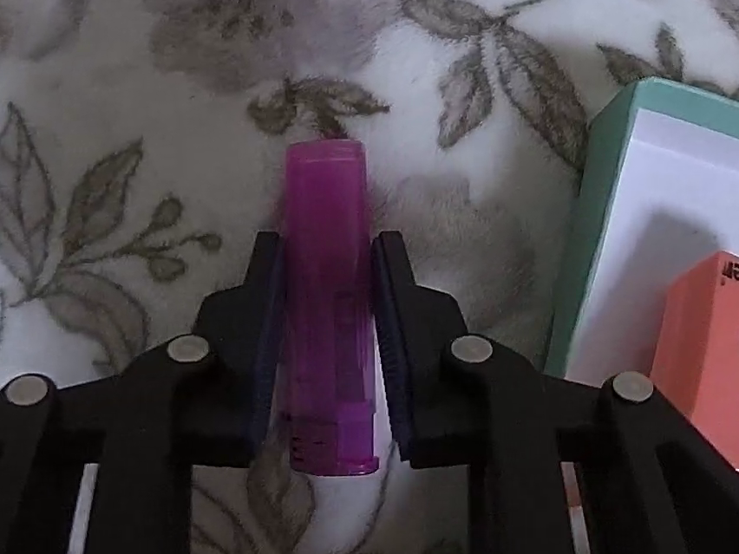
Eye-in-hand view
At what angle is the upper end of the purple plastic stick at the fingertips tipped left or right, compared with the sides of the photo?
2° left.
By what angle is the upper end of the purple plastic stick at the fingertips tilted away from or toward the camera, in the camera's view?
4° toward.
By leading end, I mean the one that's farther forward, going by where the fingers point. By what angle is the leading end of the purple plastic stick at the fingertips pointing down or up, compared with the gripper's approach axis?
57° up.
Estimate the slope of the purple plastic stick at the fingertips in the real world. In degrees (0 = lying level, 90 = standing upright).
2°.
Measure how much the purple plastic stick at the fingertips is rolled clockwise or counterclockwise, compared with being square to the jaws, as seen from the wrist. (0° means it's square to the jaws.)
2° counterclockwise.
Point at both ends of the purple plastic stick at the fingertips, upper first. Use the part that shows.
324,140 and 336,476
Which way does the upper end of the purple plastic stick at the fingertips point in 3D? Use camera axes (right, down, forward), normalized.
(-0.05, -1.00, 0.00)
